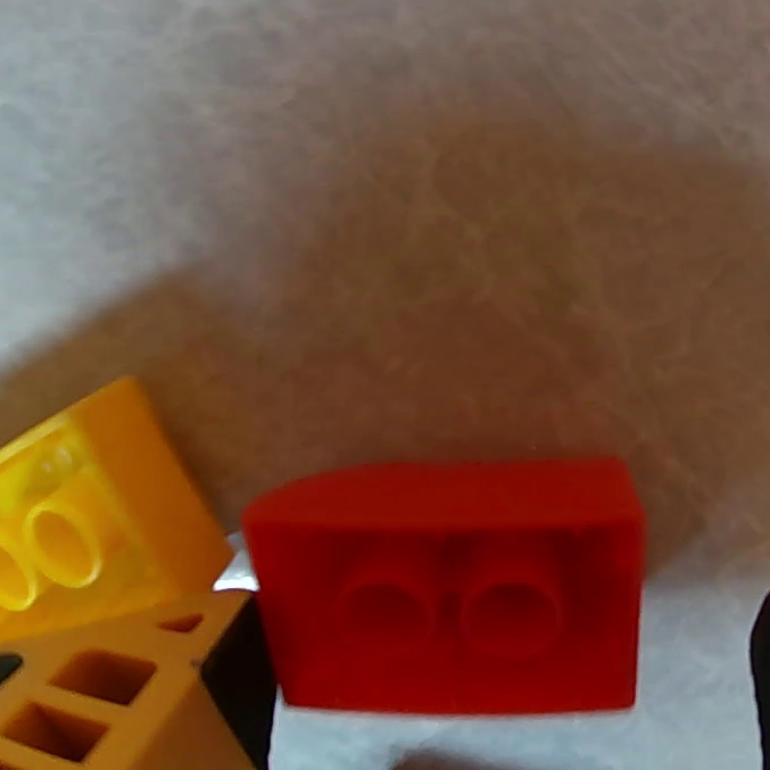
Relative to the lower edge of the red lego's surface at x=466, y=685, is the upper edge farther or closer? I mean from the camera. closer
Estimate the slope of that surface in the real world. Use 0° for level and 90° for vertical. 2°
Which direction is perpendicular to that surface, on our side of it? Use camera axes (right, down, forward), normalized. x=-0.16, y=0.25, z=-0.95
